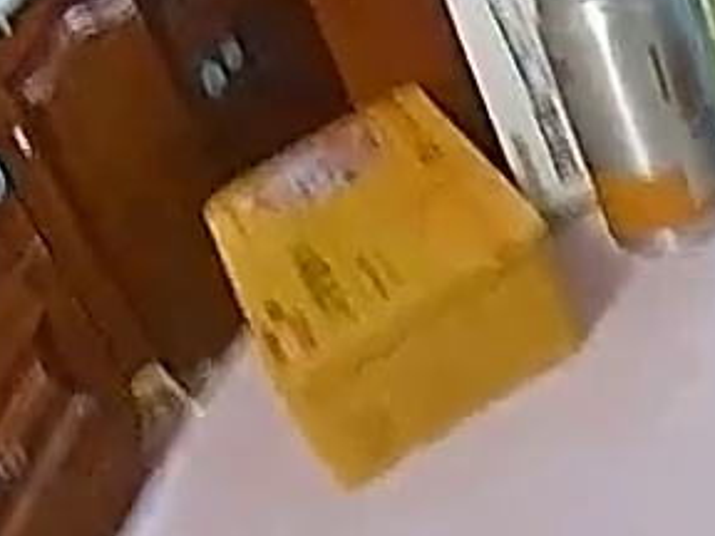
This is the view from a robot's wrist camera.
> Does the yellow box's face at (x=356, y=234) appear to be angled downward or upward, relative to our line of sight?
Upward
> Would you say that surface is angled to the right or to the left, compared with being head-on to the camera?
To the left
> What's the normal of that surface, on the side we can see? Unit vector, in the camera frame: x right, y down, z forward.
(-0.42, -0.79, -0.45)
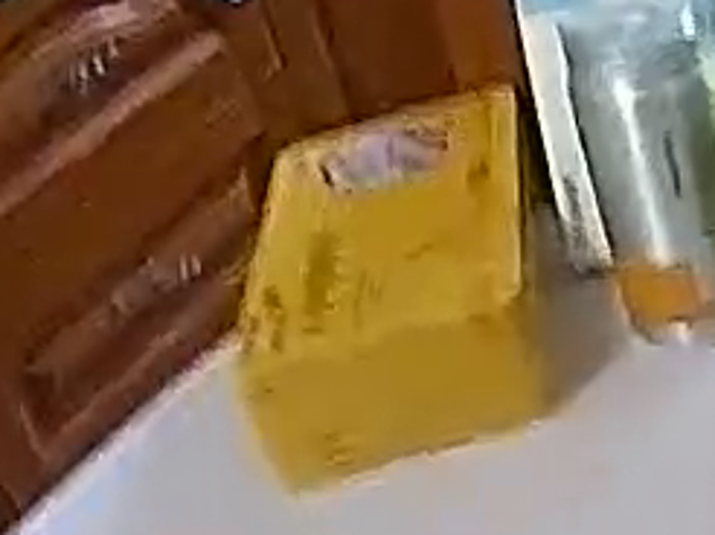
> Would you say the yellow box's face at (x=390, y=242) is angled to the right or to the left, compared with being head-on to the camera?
To the left
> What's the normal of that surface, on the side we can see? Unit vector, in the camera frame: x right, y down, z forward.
(-0.32, -0.83, -0.45)
